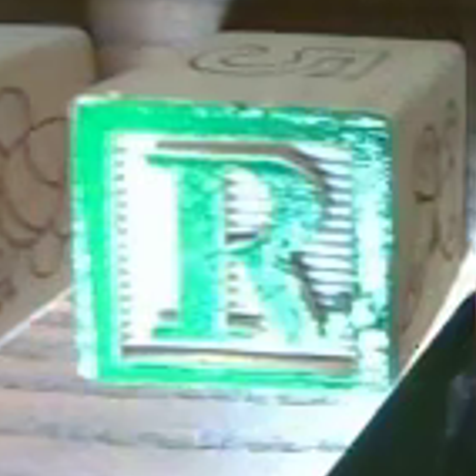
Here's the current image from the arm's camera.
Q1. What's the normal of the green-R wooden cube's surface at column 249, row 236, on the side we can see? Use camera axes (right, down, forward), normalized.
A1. (-0.35, 0.34, -0.87)

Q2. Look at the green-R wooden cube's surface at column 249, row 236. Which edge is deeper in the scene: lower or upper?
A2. Lower

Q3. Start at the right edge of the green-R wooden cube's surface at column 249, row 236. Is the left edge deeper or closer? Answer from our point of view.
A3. Deeper

